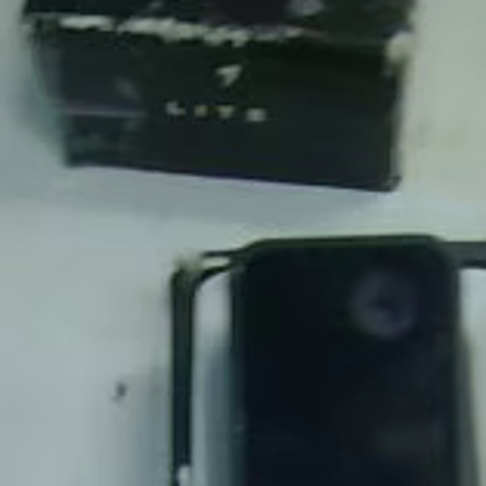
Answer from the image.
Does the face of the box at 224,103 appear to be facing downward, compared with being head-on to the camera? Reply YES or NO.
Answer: YES
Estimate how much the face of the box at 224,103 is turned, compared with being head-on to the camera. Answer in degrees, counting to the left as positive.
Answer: 13
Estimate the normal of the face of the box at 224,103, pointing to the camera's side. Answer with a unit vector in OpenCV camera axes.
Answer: x=-0.16, y=0.72, z=-0.68
